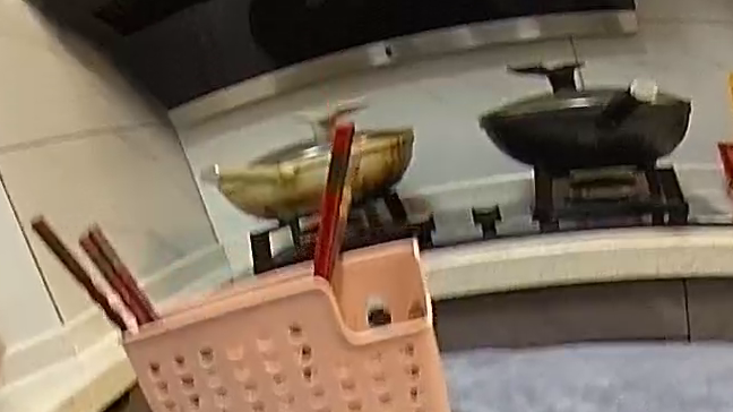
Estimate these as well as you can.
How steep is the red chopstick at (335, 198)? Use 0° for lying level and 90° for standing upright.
65 degrees
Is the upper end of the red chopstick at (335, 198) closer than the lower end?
yes
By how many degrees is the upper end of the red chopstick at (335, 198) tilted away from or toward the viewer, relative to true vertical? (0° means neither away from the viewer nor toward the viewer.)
12 degrees toward
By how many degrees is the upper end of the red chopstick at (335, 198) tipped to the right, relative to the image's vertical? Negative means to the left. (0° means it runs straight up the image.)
8
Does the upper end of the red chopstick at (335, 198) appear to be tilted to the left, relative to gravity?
no
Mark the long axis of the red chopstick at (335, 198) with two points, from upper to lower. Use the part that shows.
(346, 118) and (323, 279)
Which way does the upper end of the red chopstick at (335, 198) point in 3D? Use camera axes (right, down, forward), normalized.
x=0.15, y=-0.96, z=-0.25
